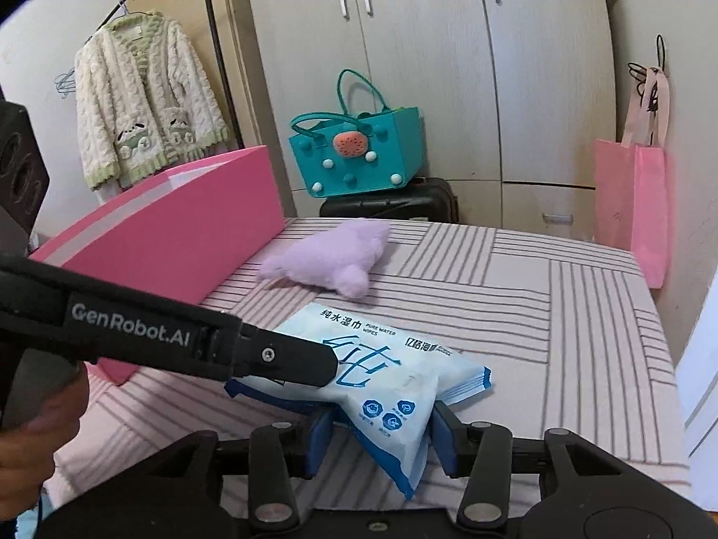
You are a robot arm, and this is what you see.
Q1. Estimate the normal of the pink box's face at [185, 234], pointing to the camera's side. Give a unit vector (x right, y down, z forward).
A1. [0.92, 0.04, -0.39]

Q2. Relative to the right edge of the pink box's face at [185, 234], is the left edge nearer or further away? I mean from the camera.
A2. nearer

